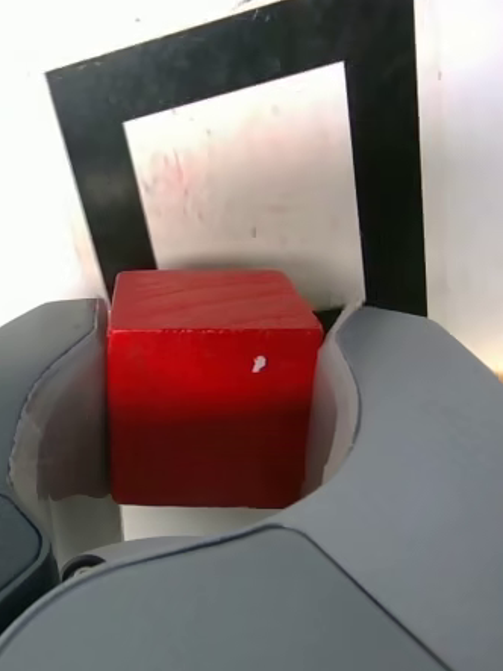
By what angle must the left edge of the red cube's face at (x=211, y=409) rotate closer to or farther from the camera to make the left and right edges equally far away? Turn it farther from the camera by 4°
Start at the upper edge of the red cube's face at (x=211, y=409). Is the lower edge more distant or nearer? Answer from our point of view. More distant
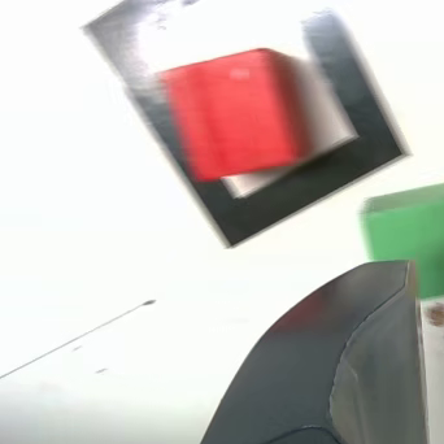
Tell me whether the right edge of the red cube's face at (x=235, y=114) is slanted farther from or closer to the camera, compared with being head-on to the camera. Closer to the camera
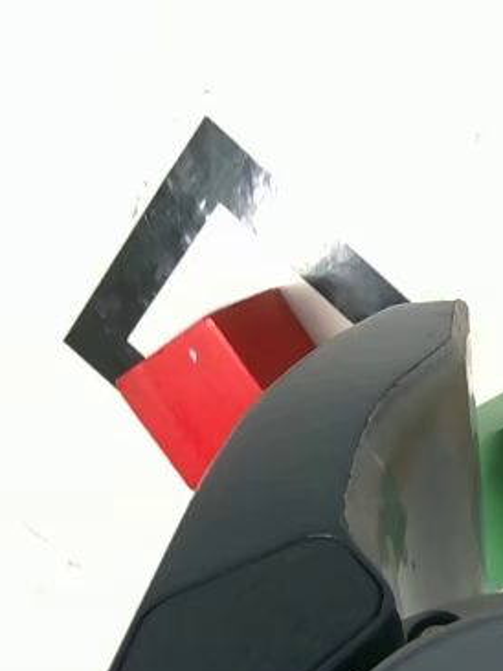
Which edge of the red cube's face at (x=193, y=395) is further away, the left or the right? The left edge
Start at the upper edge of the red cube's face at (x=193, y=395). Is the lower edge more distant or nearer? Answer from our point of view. More distant
